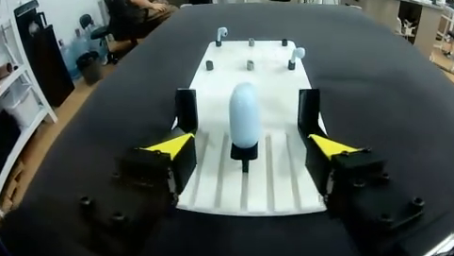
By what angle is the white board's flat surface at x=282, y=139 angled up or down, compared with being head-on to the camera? 39° up.
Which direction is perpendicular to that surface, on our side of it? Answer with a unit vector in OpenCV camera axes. (-0.09, -0.67, -0.74)
